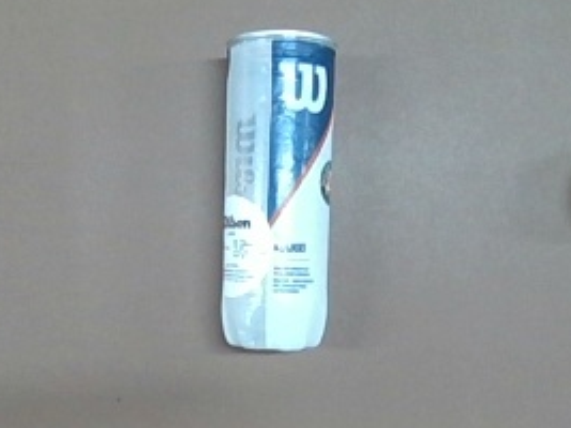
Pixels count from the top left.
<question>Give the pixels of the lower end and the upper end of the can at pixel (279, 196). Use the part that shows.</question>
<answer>(277, 349) and (280, 31)</answer>
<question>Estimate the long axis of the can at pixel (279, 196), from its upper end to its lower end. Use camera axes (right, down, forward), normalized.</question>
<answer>x=-0.01, y=1.00, z=-0.07</answer>
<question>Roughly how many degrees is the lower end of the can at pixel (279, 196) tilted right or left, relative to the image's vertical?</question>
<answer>left by 1°</answer>
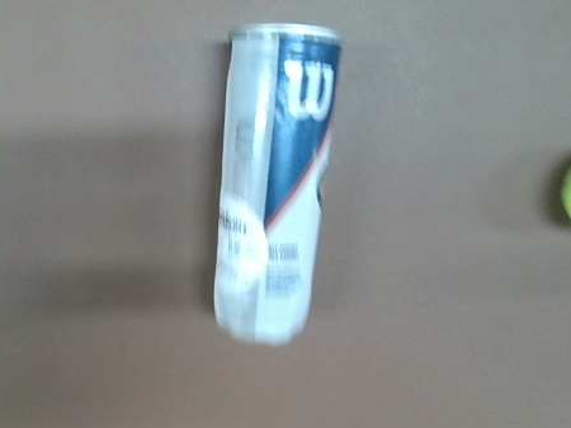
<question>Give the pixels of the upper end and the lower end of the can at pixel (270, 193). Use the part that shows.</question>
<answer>(286, 23) and (256, 342)</answer>
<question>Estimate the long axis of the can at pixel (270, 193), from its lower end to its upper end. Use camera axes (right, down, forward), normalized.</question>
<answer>x=0.09, y=-0.98, z=-0.16</answer>
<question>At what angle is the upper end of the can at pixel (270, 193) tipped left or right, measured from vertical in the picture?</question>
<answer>right by 5°</answer>
